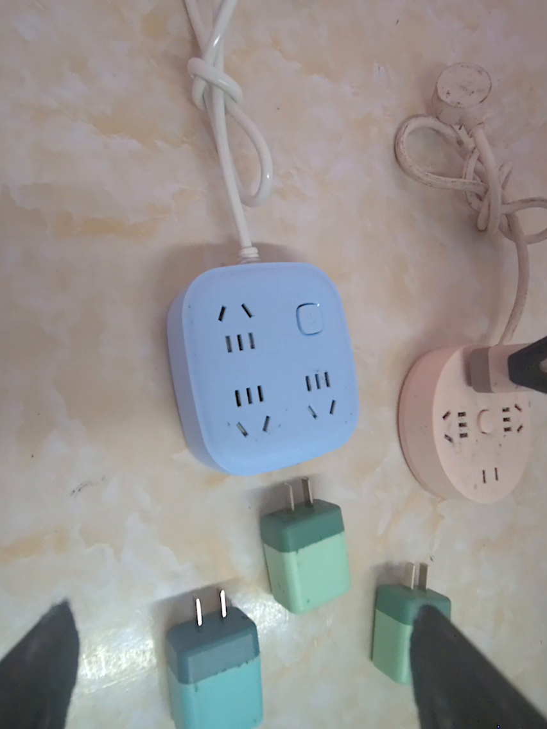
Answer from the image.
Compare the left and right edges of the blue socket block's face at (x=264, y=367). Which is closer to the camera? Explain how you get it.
Normal (right, down, forward): x=0.50, y=-0.12, z=-0.86
Result: the left edge
